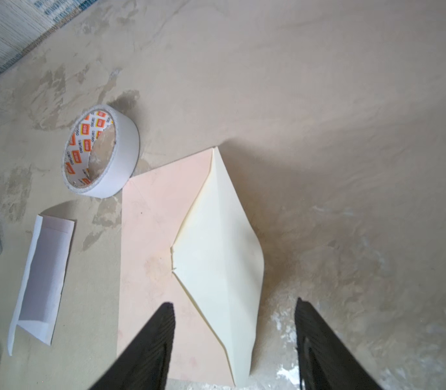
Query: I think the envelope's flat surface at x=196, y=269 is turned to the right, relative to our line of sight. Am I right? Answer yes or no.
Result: No
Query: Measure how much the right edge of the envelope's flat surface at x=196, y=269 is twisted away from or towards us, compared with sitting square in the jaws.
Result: Towards us by 25 deg
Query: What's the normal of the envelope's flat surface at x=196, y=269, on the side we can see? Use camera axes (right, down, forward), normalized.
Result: x=-0.47, y=-0.18, z=-0.87
